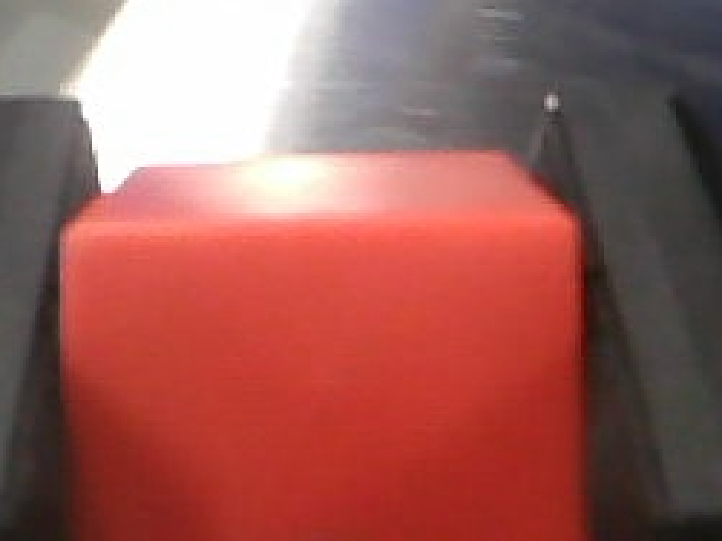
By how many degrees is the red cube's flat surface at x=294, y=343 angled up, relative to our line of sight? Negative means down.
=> -25
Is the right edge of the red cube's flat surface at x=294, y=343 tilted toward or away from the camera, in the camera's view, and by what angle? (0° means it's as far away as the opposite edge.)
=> away by 7°
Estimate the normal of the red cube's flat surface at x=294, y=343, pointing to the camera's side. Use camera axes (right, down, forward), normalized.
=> (0.15, 0.38, -0.91)
